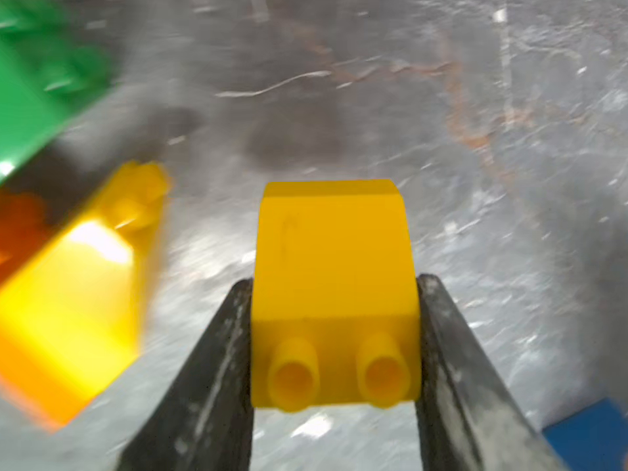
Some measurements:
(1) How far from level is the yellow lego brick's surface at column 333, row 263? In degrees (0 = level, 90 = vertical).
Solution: 47 degrees
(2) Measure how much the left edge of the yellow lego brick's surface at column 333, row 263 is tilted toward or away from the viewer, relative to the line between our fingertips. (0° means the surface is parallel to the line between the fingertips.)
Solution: toward the viewer by 5 degrees
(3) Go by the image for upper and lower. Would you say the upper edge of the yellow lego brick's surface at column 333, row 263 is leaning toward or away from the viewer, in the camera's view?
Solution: away from the viewer
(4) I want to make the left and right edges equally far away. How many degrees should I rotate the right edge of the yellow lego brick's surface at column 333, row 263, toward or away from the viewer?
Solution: turn it toward the viewer by 5 degrees
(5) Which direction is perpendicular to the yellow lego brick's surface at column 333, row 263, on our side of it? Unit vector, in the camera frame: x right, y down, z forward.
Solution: [0.05, -0.33, -0.94]
